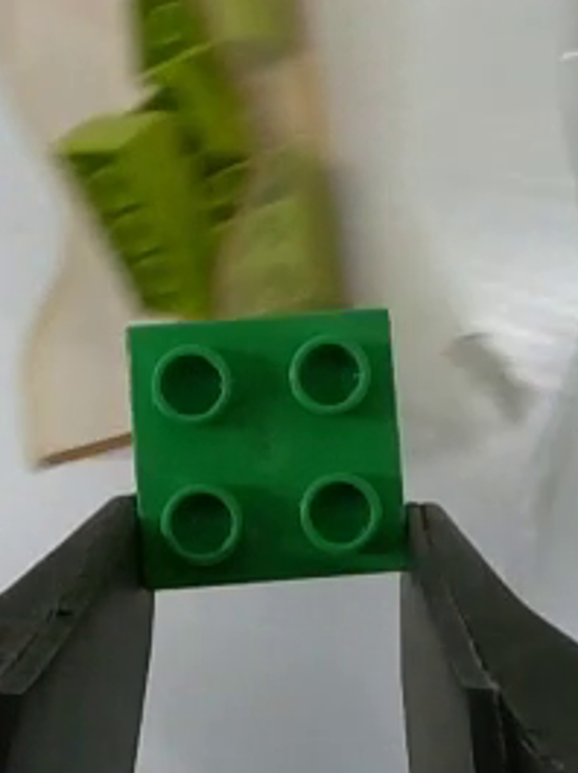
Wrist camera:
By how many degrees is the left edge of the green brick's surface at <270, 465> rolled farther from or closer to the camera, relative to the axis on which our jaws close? 1° closer to the camera
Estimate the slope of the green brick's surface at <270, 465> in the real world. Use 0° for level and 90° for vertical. 38°
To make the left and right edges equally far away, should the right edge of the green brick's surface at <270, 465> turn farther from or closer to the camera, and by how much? Turn it 2° farther from the camera
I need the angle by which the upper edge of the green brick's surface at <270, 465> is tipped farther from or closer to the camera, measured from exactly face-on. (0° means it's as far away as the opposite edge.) 0°
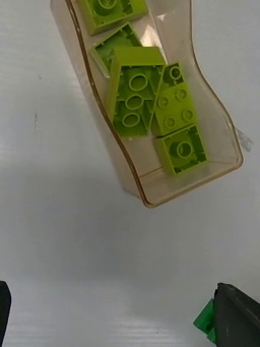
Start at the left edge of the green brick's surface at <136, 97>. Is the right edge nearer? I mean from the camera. No
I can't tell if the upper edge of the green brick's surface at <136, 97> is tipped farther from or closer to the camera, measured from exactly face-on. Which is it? Closer to the camera
